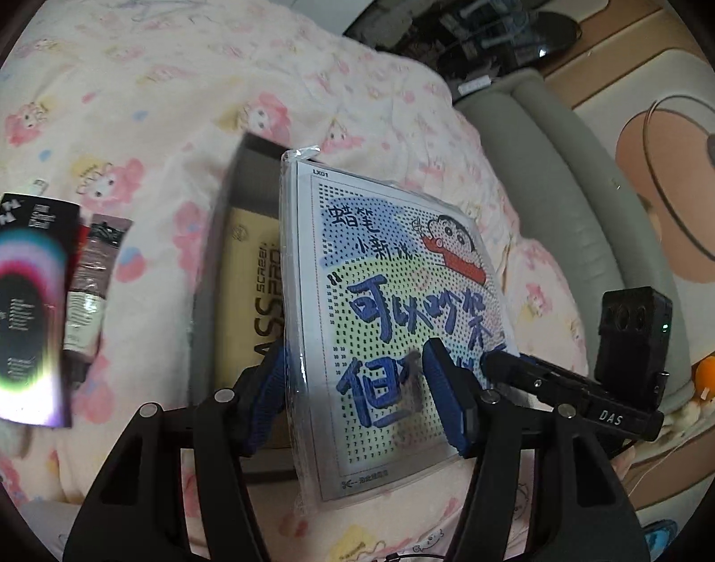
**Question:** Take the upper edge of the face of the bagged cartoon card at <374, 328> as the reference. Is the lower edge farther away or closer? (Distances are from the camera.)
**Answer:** closer

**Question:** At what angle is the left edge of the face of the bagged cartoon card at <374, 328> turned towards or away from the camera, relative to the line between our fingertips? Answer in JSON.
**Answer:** {"direction": "towards", "degrees": 29}

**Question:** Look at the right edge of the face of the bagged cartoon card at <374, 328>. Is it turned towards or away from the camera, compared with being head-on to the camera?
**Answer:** away

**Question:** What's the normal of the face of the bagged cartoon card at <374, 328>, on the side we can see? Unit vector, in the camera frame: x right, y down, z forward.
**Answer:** x=0.51, y=-0.35, z=-0.79

